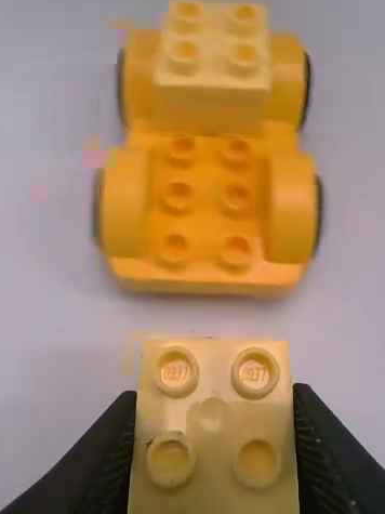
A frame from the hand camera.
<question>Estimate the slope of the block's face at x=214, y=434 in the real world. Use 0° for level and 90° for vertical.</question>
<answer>2 degrees</answer>
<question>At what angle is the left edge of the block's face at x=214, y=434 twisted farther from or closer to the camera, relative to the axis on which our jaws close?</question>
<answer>closer by 1 degree</answer>
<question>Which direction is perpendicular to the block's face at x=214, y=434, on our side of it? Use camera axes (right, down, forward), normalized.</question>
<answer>x=-0.04, y=-0.39, z=-0.92</answer>
